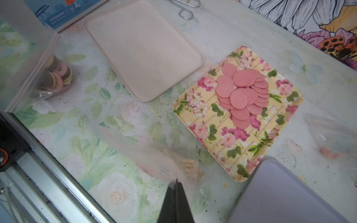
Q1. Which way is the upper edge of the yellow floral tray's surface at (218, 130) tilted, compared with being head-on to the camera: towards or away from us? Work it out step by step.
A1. Normal (right, down, forward): (0.12, -0.38, -0.92)
Result: Away from us

